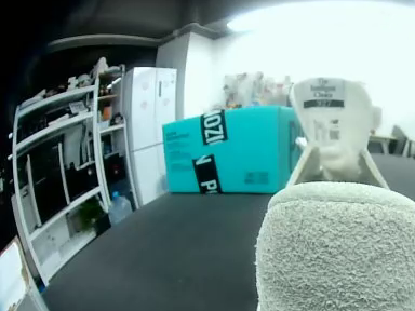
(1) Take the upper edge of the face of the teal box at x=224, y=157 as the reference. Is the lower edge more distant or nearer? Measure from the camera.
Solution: more distant
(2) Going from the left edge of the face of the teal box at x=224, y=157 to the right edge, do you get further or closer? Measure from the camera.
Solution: closer
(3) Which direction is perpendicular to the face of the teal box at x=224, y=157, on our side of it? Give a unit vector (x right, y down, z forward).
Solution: [-0.59, 0.18, -0.79]
